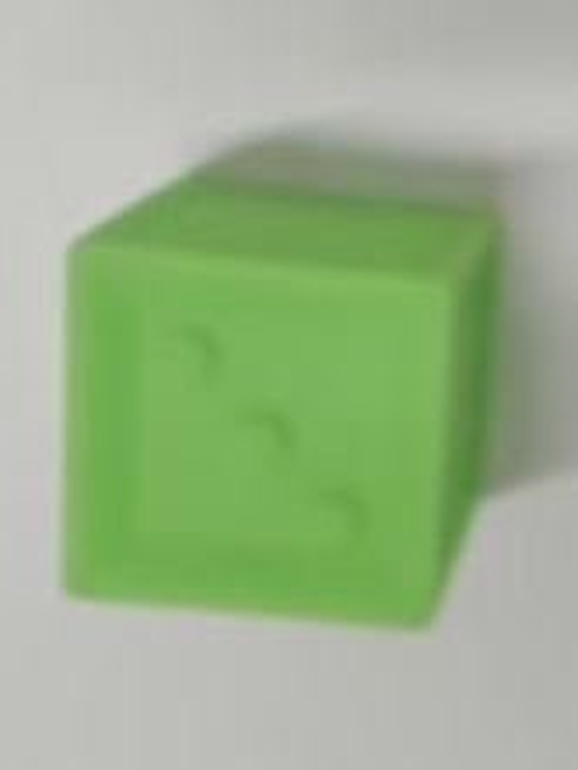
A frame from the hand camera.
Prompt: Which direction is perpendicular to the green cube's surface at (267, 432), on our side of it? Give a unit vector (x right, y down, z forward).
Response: [-0.23, 0.24, -0.94]

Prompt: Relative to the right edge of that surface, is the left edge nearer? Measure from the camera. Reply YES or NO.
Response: NO

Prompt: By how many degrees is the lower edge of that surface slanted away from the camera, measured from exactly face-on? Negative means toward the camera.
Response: 16

